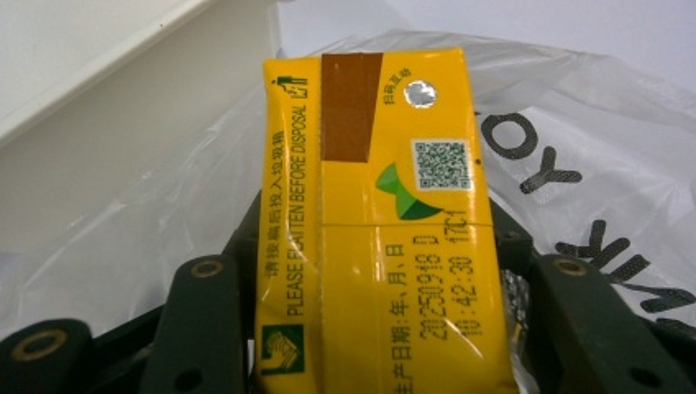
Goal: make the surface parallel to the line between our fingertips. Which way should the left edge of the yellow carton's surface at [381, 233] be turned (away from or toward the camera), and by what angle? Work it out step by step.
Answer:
Normal (right, down, forward): [-0.06, -0.30, -0.95]
Line between the fingertips: [1.00, 0.01, 0.01]
Result: turn it toward the camera by 4 deg
